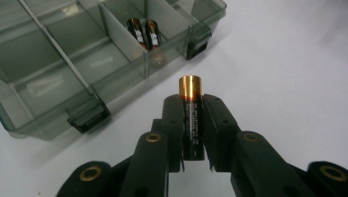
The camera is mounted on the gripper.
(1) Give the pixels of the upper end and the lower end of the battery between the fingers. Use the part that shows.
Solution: 191,75 and 194,160
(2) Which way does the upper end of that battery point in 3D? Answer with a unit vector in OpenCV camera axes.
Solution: [-0.01, -0.96, 0.28]
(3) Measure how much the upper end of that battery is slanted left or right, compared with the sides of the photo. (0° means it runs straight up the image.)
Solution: Left by 2°
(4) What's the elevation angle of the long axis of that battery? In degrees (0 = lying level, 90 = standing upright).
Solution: 6°
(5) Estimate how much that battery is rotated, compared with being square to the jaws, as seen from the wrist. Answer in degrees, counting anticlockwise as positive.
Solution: 0
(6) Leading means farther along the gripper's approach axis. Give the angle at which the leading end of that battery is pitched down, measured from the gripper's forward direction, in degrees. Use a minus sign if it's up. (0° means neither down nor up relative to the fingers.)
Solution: -56
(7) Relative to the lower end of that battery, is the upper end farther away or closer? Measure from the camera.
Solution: Farther away
